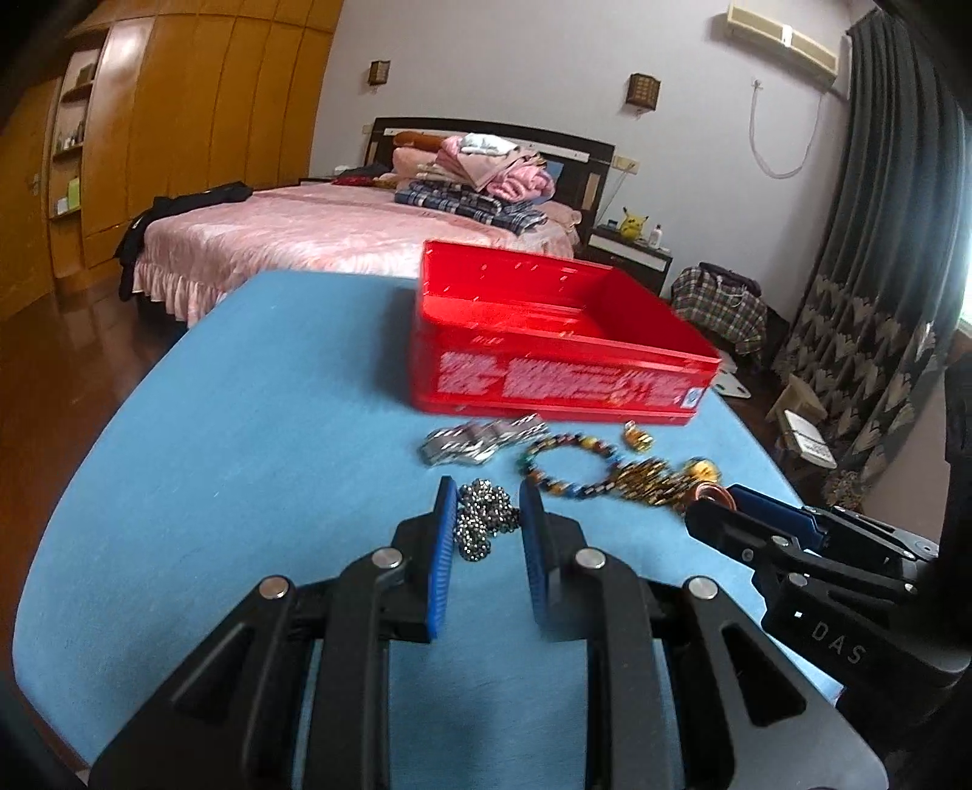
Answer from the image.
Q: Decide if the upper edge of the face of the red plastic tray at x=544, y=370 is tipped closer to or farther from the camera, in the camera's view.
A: closer
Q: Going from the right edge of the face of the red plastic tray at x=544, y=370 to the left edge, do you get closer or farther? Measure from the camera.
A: closer
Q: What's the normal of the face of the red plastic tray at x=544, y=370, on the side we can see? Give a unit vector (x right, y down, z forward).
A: [0.14, 0.58, -0.81]
